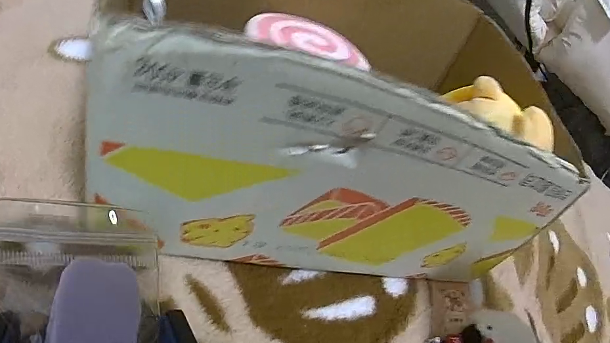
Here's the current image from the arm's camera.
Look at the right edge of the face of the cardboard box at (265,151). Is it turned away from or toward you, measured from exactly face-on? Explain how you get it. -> Normal (right, down, forward): x=0.15, y=0.81, z=-0.57
Result: Away
